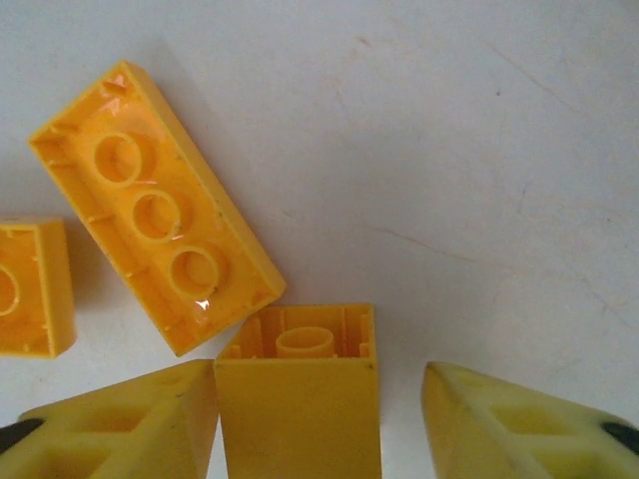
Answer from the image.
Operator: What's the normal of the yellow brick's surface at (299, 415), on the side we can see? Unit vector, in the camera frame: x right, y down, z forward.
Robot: [-0.09, 0.17, -0.98]
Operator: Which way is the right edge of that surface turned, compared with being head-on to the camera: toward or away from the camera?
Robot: Toward.
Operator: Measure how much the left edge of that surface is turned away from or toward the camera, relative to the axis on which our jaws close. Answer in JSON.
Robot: {"direction": "away", "degrees": 5}
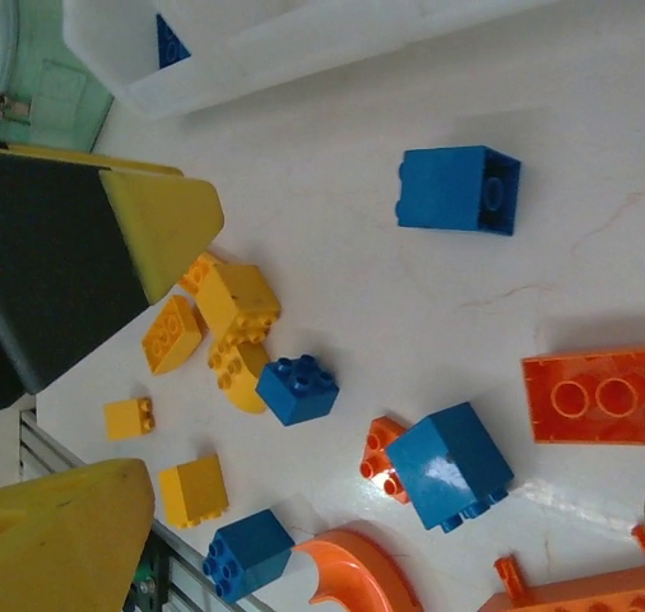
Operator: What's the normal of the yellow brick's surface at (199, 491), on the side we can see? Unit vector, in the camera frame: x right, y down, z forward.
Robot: [0.56, -0.38, -0.73]
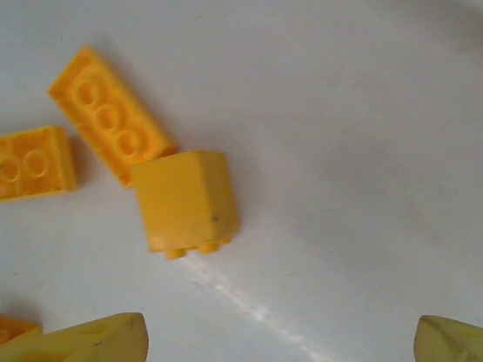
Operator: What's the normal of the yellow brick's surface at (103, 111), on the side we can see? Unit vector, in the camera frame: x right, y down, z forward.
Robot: [-0.32, 0.10, -0.94]
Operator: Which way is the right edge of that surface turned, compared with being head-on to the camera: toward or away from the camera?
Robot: Toward.
